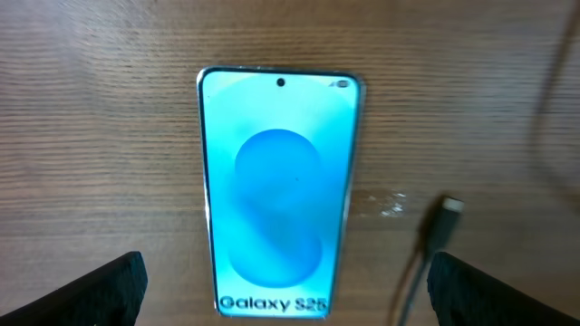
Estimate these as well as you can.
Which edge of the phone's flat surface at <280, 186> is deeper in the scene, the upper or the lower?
the lower edge
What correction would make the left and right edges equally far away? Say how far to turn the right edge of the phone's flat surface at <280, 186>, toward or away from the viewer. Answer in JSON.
{"turn": "none", "degrees": 0}
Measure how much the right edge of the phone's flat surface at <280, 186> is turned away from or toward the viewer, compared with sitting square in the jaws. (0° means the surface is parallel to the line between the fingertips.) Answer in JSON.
{"direction": "away", "degrees": 2}
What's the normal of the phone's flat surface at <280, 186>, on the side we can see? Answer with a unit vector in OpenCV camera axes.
x=0.03, y=0.39, z=-0.92
